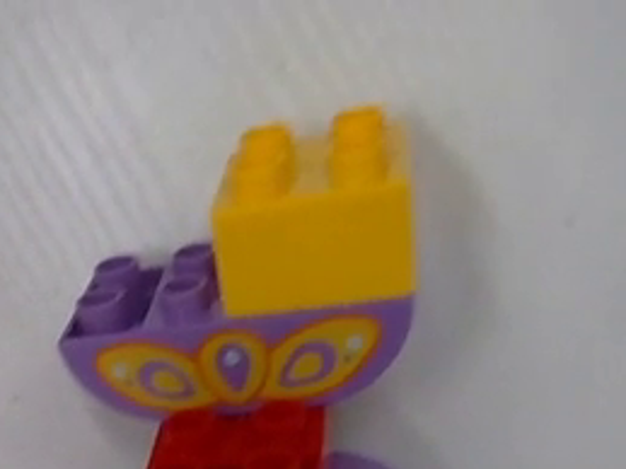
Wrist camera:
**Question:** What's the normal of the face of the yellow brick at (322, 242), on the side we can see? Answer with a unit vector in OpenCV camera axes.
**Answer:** x=-0.12, y=0.37, z=-0.92

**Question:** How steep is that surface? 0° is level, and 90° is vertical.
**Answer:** 18°.

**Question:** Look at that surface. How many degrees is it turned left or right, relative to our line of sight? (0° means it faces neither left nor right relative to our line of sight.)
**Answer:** 7° left.

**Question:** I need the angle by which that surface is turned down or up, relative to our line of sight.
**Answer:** 22° down.

